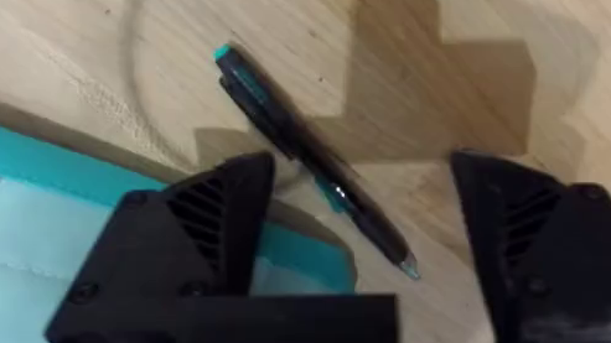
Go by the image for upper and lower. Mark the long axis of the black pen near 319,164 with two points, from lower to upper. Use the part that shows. 421,276 and 216,52
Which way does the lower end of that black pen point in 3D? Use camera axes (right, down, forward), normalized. (0.64, 0.69, 0.33)
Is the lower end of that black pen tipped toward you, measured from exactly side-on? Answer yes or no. No.
